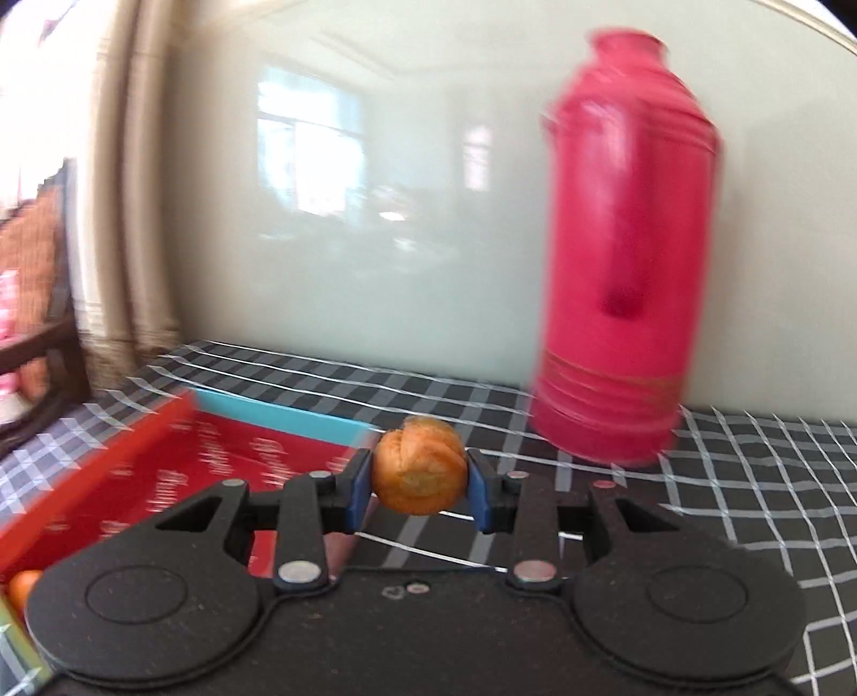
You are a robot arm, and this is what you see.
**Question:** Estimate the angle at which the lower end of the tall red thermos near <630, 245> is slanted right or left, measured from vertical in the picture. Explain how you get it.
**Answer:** Ends: lower <597, 462>; upper <620, 28>
Result: Left by 3 degrees

